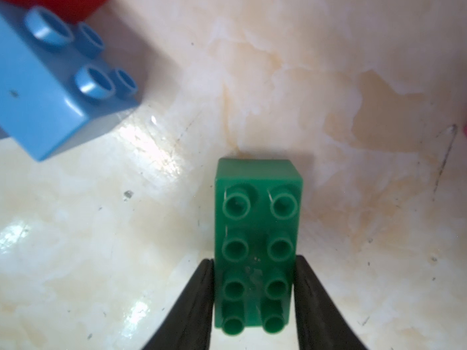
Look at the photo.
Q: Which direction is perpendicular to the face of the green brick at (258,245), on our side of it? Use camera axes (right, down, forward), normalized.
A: x=-0.03, y=0.31, z=-0.95
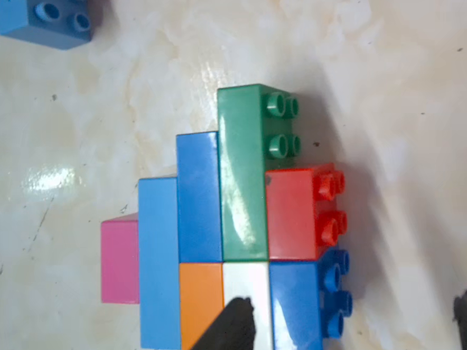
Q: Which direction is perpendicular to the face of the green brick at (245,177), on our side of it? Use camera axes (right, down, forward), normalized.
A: x=-0.51, y=0.10, z=-0.85
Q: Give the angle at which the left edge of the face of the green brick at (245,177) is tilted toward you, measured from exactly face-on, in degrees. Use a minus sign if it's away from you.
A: -29
